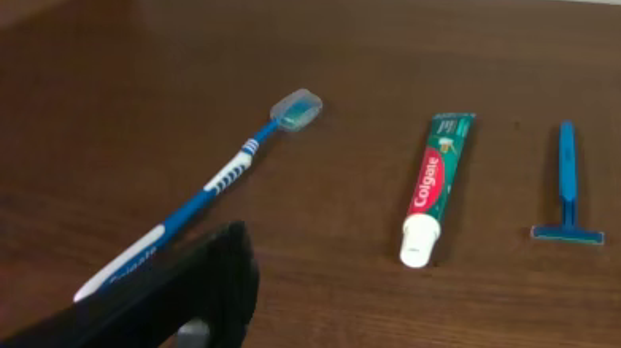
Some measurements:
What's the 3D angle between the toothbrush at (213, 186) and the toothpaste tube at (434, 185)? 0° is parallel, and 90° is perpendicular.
11°
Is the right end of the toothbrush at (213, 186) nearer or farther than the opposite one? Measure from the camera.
farther
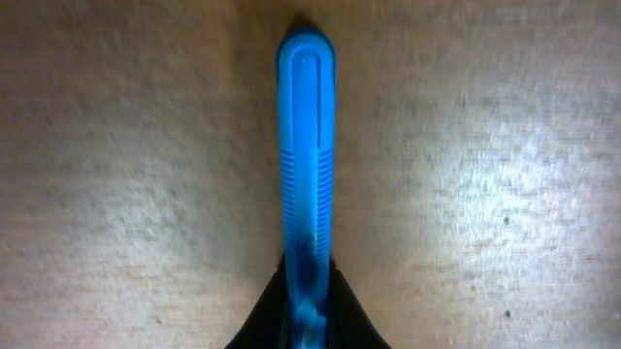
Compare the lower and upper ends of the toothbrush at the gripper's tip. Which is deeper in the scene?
lower
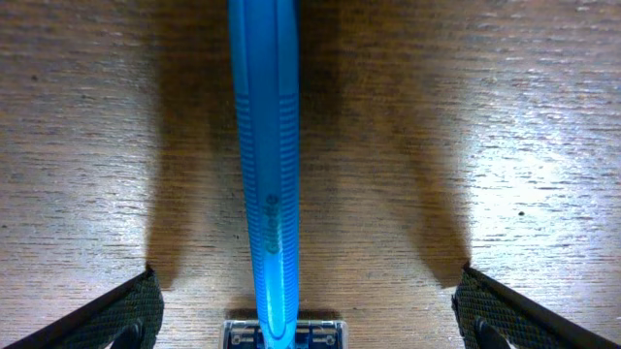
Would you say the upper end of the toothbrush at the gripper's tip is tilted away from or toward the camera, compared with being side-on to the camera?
toward
